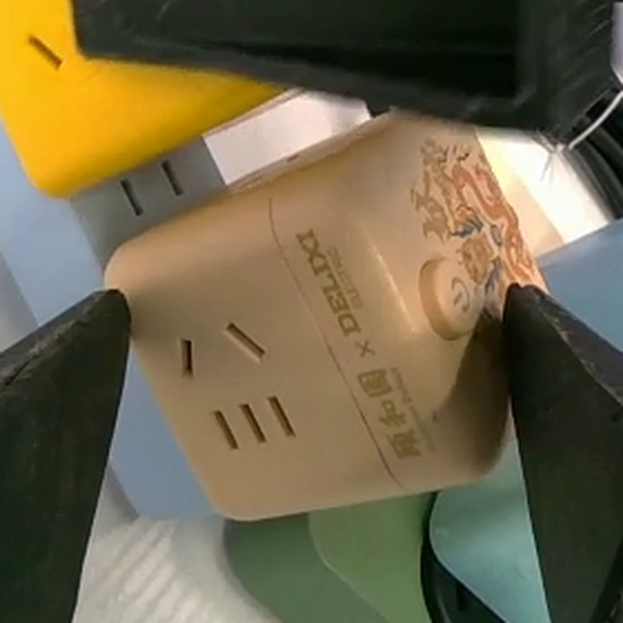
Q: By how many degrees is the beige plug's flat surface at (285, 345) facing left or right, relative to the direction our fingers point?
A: 28 degrees left
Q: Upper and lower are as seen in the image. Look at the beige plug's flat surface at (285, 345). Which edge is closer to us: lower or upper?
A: the upper edge
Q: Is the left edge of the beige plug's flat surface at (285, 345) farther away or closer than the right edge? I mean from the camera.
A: farther away
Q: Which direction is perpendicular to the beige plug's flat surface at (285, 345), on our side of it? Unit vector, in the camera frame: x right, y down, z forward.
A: x=-0.45, y=0.41, z=-0.79
